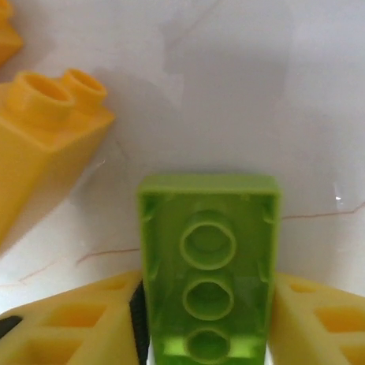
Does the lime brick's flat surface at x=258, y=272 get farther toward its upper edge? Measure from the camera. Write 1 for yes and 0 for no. 0
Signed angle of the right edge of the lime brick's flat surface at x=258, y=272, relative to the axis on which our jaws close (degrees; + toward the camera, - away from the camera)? 0
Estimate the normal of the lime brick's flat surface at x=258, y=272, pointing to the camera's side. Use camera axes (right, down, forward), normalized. [-0.09, 0.31, -0.95]
